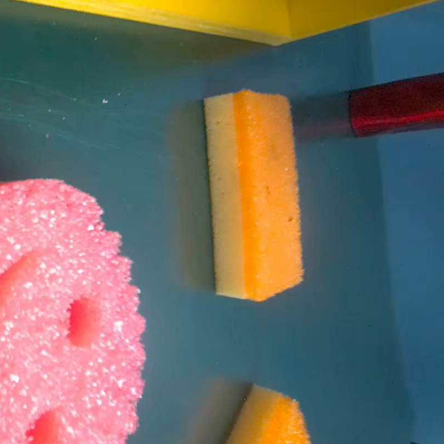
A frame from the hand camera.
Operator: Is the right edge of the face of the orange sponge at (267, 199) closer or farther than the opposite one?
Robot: farther
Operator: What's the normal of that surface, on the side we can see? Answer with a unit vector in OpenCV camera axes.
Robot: x=0.93, y=0.03, z=-0.37
